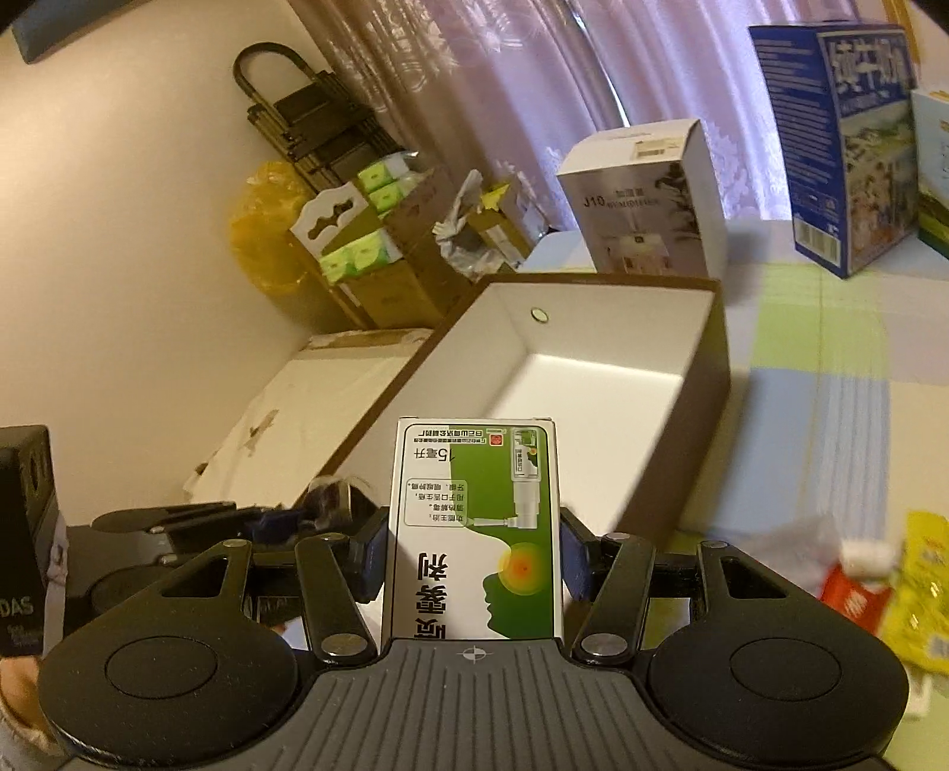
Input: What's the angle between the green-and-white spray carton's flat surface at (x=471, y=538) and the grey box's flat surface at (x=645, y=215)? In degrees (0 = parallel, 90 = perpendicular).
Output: 87 degrees
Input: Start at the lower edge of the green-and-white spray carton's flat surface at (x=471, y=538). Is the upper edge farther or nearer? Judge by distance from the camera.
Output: farther
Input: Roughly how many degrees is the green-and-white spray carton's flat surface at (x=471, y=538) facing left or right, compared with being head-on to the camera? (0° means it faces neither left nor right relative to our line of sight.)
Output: left by 2 degrees
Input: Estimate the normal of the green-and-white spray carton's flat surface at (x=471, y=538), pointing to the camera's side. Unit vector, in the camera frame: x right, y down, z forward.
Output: (-0.03, -0.57, -0.82)
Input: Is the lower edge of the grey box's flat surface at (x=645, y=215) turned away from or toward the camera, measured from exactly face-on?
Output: away from the camera
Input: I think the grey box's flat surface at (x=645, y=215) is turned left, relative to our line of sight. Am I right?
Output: yep
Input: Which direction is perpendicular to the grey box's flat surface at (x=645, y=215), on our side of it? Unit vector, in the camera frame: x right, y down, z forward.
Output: (-0.52, 0.74, -0.43)
